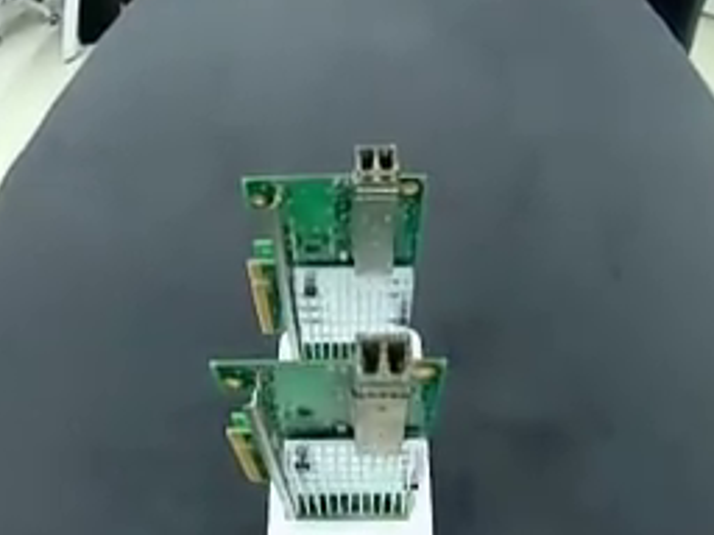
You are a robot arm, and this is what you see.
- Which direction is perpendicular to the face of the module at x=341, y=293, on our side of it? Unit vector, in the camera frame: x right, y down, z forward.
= (-0.05, 0.68, -0.73)
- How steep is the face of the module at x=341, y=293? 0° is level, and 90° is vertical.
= 84°
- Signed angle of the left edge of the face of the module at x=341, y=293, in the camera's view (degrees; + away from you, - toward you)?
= 5
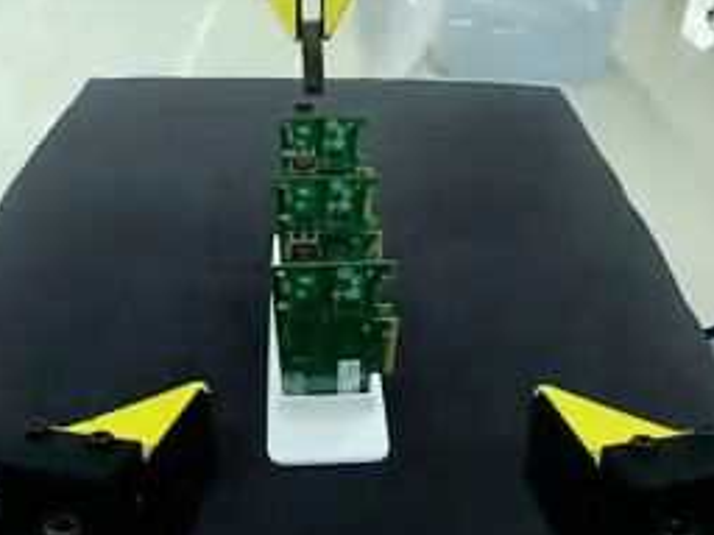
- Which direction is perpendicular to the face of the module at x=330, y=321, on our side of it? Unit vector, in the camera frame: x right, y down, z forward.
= (0.08, 0.67, -0.74)
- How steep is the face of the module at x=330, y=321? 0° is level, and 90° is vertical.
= 88°
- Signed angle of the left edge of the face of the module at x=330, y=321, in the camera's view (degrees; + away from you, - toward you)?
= -4
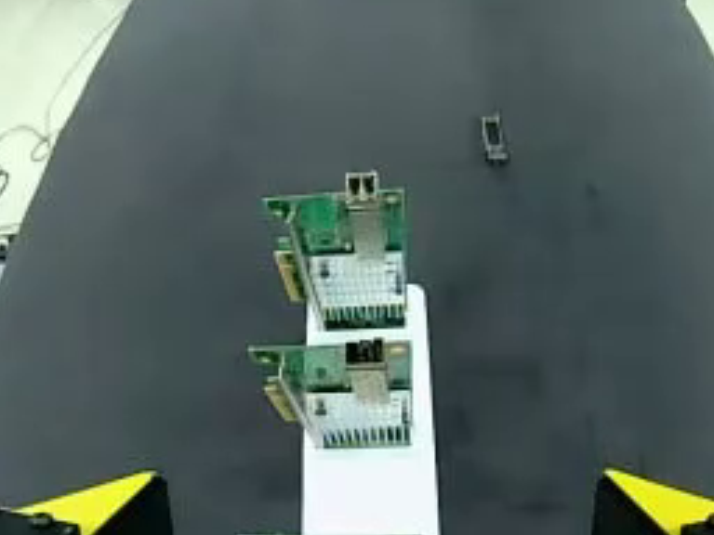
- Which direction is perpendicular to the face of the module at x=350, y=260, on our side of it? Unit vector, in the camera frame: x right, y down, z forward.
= (-0.04, 0.86, -0.52)
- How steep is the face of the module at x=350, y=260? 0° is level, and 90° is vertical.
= 89°
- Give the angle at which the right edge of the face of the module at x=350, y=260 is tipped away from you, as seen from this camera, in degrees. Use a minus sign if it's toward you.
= -5
